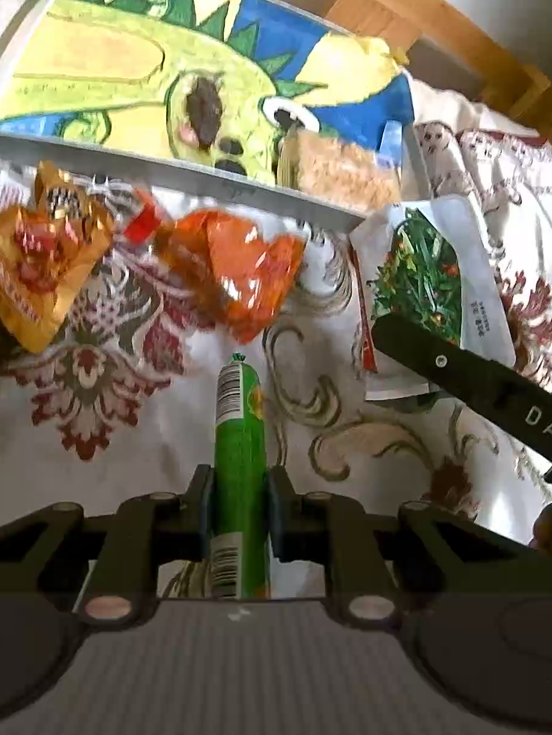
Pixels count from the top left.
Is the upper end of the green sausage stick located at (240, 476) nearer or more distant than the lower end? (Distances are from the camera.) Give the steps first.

Ends: upper (241, 353); lower (238, 598)
Axis, lower to upper (right, down, forward): [-0.04, -0.75, 0.66]
Result: More distant.

